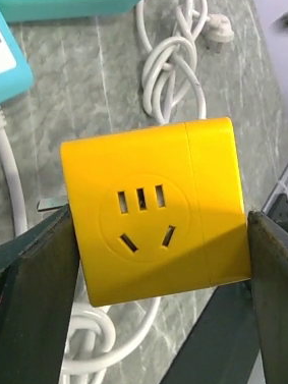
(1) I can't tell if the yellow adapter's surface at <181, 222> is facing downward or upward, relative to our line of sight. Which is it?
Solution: Down
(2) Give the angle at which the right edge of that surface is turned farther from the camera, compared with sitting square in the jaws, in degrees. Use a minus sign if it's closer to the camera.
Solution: 4
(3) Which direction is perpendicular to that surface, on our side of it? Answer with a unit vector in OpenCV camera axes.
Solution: [-0.03, 0.14, -0.99]
